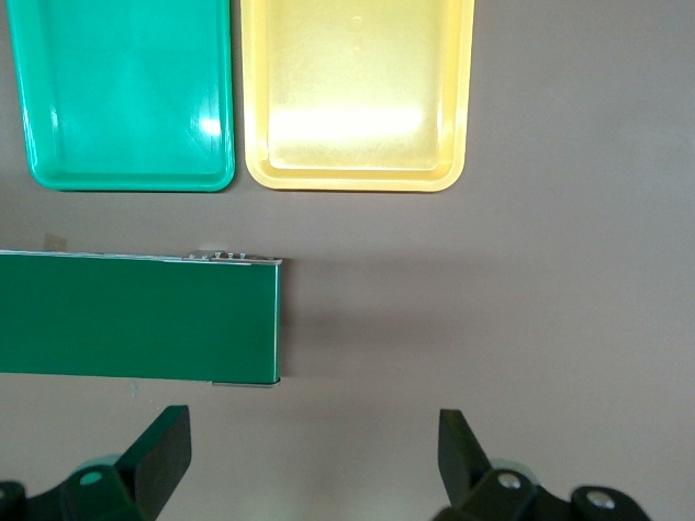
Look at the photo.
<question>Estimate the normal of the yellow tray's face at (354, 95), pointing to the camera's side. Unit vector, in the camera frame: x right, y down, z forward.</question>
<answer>(0.00, 0.19, -0.98)</answer>
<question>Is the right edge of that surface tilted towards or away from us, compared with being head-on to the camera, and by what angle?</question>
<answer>Away by 1 deg.</answer>
